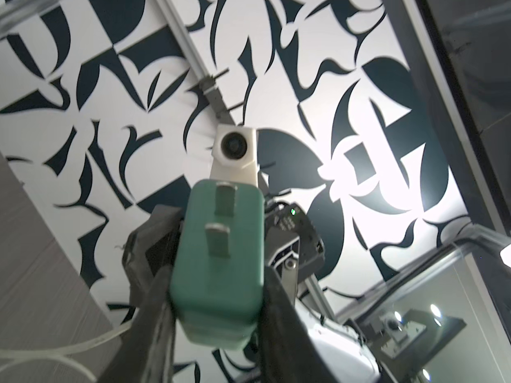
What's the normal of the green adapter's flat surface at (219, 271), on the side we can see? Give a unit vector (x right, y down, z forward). (0.14, -0.56, -0.82)
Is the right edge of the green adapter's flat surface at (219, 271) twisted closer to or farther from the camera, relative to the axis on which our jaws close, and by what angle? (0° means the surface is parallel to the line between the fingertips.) Farther from the camera by 2°
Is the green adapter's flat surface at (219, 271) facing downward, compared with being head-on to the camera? No
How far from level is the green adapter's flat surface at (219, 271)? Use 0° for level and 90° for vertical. 70°
